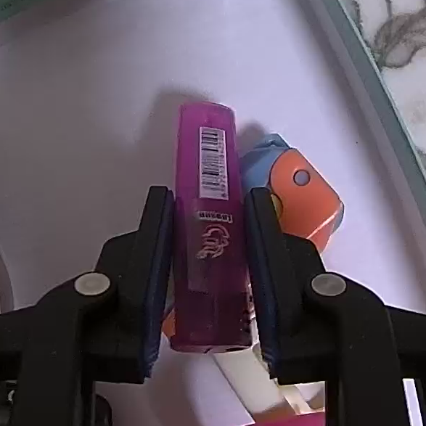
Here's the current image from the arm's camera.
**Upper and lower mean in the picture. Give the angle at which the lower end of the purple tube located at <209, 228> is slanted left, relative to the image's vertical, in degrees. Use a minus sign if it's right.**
0

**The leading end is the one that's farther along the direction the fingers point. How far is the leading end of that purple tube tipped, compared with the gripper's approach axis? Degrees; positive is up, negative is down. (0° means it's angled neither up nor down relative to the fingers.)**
36

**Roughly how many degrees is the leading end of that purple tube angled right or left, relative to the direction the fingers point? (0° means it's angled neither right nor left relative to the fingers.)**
0 degrees

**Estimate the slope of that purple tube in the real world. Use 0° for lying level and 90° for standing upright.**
17 degrees

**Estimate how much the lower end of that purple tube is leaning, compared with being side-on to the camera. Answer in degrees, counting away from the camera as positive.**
-22

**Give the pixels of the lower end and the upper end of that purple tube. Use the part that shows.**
<210, 352> and <208, 102>

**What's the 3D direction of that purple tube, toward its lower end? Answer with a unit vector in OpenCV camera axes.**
(0.01, 0.92, -0.38)

